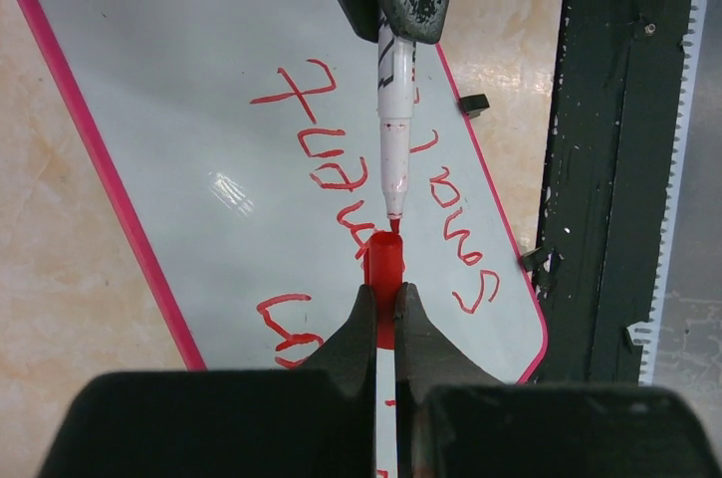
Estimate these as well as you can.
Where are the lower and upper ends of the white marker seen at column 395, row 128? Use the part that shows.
column 394, row 232 and column 397, row 12
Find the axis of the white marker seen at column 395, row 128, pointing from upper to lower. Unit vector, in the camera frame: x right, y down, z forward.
[0.02, 0.91, 0.42]
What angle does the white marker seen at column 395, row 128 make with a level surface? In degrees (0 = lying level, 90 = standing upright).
20 deg
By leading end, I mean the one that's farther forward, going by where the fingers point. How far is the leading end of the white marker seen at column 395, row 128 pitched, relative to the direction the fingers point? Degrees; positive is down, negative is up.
-65
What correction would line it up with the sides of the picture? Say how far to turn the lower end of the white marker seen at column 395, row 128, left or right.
turn it 1 deg right
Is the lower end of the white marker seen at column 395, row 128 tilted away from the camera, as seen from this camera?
yes
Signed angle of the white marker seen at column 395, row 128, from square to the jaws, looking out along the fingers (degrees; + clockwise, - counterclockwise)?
0
